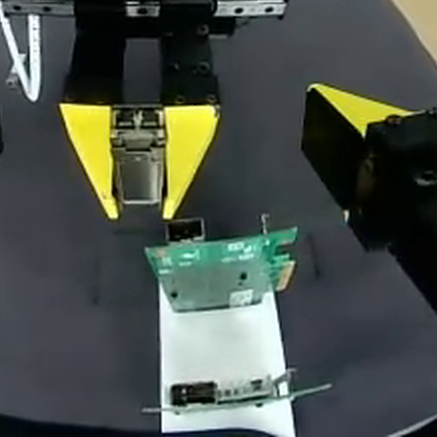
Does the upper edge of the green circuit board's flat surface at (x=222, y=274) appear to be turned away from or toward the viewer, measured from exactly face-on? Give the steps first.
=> Normal (right, down, forward): x=0.12, y=0.88, z=-0.46
Result: Toward.
